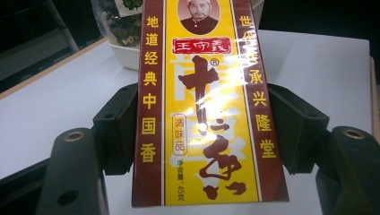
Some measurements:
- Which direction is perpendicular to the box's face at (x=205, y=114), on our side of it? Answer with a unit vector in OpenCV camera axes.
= x=0.01, y=-0.33, z=-0.94
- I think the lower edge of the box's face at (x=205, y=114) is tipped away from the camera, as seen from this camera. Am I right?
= No.
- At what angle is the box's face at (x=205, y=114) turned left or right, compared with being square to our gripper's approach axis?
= Right by 1 deg.
